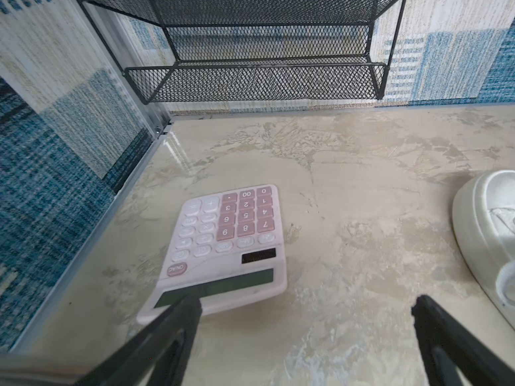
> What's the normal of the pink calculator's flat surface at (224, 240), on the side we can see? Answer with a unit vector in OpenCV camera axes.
x=-0.19, y=-0.73, z=-0.65
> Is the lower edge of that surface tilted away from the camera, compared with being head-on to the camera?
No.
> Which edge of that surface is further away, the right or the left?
The left edge.
